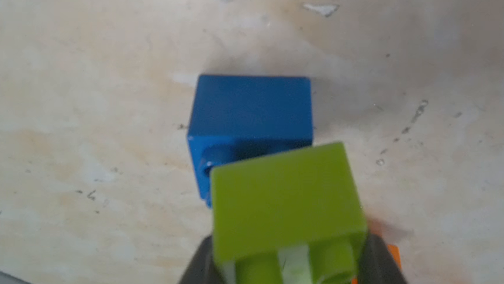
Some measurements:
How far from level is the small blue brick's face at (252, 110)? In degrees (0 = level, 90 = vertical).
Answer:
88°
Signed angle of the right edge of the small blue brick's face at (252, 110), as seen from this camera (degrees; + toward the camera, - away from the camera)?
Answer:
-1
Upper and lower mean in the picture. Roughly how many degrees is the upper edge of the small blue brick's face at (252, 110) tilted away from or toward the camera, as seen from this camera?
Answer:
33° away
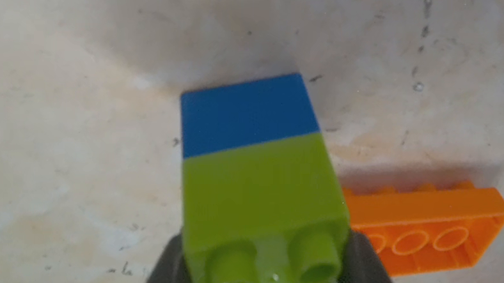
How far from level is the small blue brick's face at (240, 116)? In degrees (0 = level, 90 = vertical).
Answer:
74°
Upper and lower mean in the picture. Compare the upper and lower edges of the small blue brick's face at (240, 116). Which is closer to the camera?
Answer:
Lower
